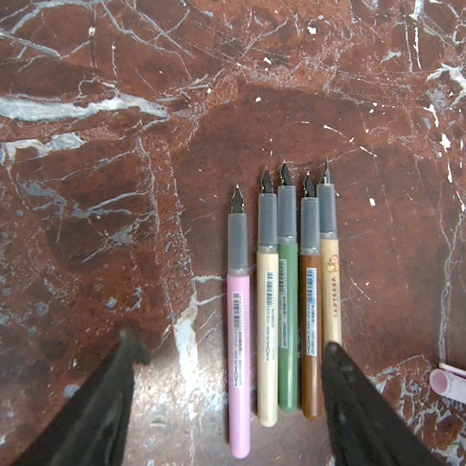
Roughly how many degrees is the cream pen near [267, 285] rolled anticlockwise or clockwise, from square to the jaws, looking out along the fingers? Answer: 2° clockwise
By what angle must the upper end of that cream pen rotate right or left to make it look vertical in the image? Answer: 0°
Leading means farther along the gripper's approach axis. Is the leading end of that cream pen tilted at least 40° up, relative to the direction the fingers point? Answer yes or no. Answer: Yes
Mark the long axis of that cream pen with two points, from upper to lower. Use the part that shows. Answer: [267, 169] and [267, 426]
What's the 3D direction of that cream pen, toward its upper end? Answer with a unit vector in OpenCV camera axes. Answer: (0.02, -1.00, 0.02)
